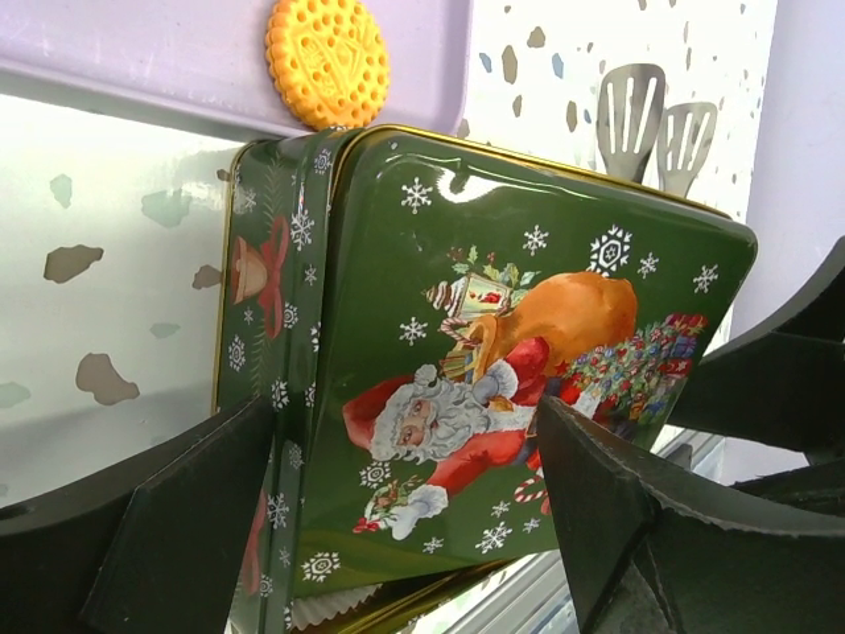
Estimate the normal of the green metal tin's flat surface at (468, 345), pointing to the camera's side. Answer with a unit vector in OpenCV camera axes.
(0.38, 0.44, -0.82)
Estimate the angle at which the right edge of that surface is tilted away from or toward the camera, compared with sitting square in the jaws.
22 degrees away
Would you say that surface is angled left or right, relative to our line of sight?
right
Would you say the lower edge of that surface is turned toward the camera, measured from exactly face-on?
no
